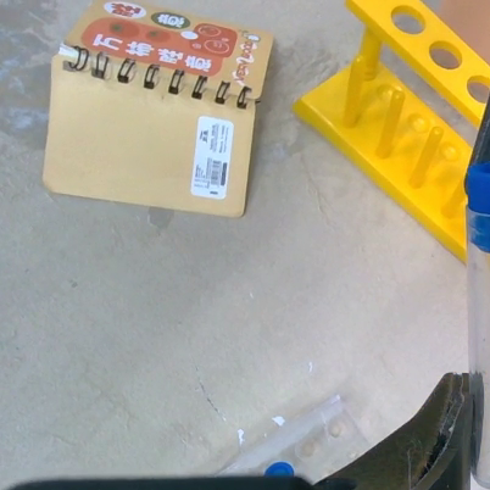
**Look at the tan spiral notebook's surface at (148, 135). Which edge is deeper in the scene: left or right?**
left

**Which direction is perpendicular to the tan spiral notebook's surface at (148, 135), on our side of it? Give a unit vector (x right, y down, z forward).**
x=-0.08, y=0.01, z=-1.00

